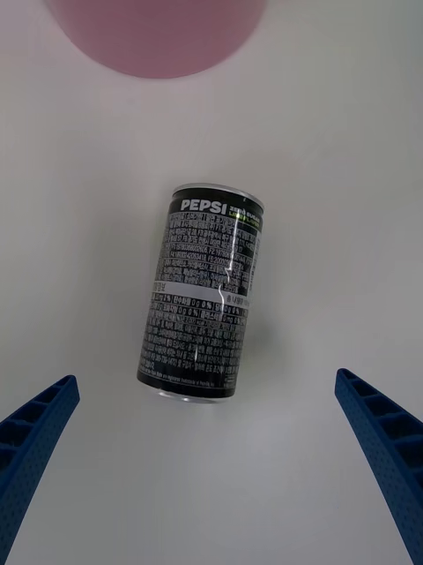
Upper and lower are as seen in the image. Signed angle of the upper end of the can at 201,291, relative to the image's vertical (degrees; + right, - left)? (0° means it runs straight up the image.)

11

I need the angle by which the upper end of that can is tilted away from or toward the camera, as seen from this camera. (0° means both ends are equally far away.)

5° away

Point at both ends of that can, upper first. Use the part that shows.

222,185 and 179,399

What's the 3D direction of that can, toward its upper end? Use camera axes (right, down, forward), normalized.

(0.19, -0.98, 0.11)

